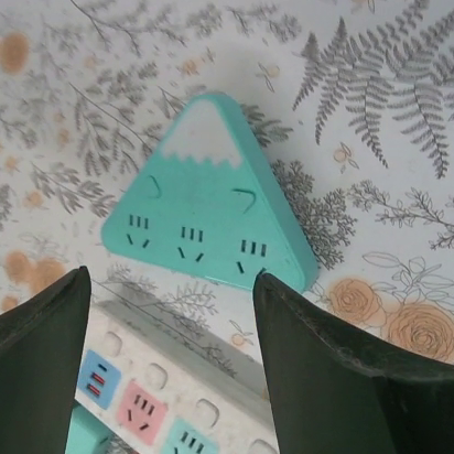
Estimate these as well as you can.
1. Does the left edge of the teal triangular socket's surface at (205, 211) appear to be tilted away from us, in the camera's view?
yes
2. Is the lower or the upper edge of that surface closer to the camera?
upper
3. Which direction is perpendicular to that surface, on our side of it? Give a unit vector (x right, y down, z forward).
(-0.41, 0.19, -0.89)
